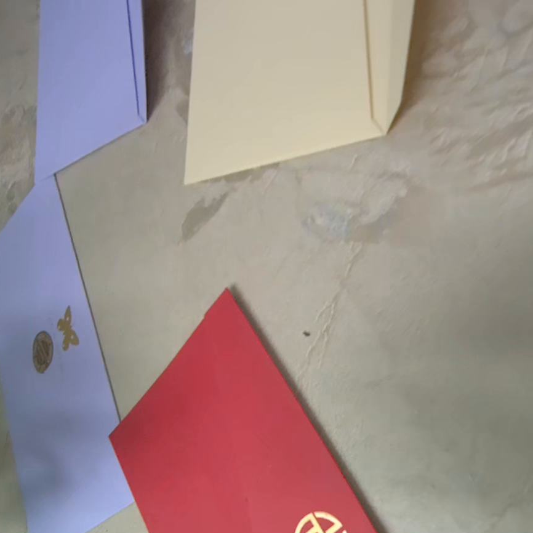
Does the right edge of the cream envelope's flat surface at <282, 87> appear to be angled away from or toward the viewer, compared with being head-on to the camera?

toward

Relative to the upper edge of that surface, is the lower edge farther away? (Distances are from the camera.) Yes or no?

no

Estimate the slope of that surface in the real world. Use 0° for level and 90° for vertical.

1°

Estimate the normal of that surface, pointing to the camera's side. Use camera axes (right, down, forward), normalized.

(-0.60, -0.23, -0.77)

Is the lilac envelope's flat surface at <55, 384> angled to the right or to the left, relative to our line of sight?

left

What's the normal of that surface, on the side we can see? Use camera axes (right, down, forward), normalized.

(-0.59, -0.23, -0.77)

